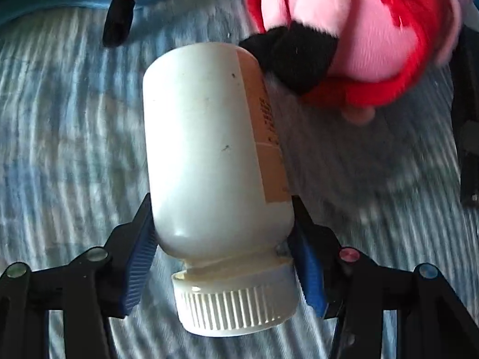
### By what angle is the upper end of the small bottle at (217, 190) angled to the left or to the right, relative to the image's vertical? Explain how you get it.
Ends: upper (197, 43); lower (239, 335)
Result: 8 degrees to the left

